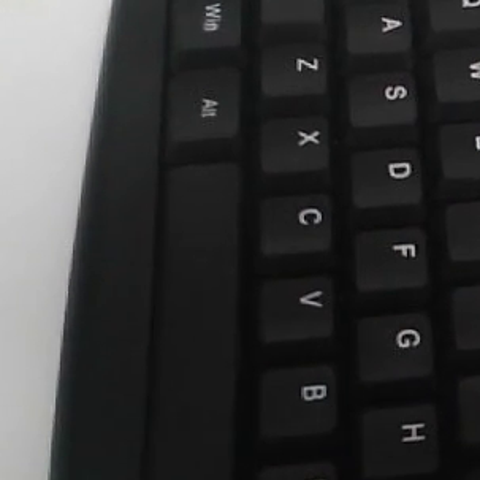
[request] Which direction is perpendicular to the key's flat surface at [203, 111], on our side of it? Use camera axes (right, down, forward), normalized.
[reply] x=-0.37, y=-0.44, z=-0.82
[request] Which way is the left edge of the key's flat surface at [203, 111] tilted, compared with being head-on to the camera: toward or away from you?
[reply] away
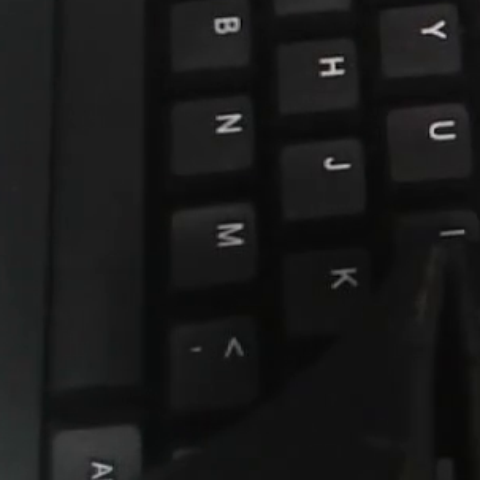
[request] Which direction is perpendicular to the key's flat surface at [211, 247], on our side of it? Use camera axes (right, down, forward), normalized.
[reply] x=-0.26, y=-0.08, z=-0.96
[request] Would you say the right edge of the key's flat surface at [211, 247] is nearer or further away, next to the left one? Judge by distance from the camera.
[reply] nearer
